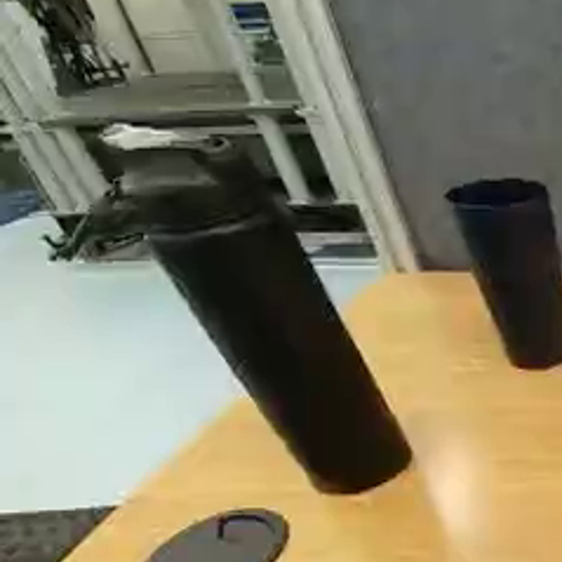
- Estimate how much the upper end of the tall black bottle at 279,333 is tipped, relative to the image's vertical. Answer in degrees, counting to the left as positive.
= 32
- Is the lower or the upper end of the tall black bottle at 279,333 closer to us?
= Upper.
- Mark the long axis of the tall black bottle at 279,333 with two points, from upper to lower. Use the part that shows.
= 163,144 and 378,484
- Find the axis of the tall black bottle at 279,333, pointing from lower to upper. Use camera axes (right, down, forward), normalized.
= x=-0.37, y=-0.88, z=-0.31
